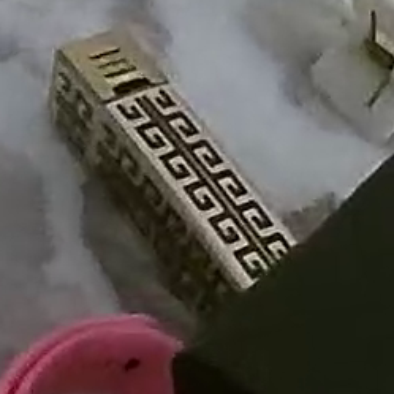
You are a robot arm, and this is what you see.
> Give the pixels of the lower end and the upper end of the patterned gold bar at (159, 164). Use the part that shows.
(247, 288) and (65, 45)
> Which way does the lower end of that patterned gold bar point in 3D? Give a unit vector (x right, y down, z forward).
(0.53, 0.75, -0.40)
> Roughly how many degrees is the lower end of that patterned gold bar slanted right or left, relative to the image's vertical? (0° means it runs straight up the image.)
37 deg right
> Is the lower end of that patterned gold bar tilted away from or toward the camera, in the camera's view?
Toward
